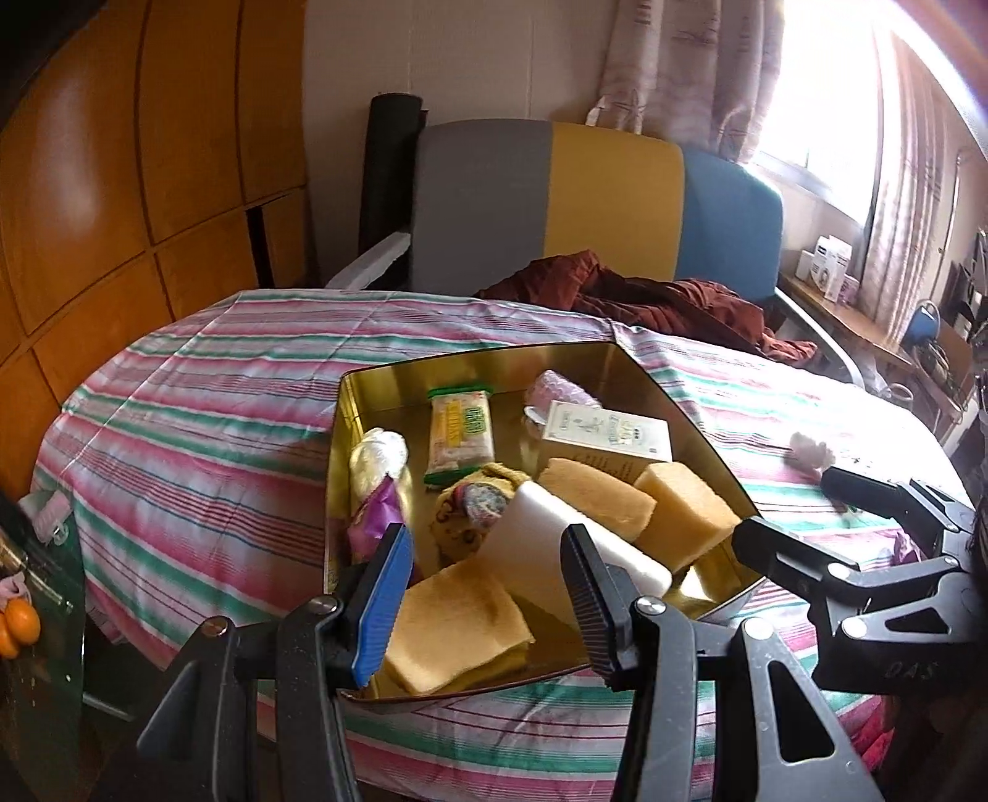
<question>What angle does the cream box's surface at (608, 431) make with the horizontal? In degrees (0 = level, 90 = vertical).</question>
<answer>3°.</answer>
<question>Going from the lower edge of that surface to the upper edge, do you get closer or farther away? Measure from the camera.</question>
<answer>Farther away.</answer>
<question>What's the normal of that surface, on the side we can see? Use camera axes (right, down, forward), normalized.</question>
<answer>(0.02, -0.81, -0.58)</answer>
